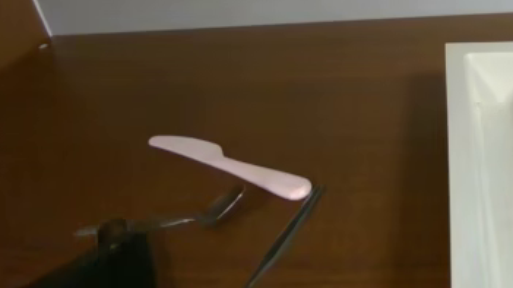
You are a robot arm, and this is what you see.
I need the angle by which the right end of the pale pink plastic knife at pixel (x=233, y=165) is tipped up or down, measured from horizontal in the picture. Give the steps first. Ends: right (x=308, y=195); left (x=152, y=133)
Result: down by 22°
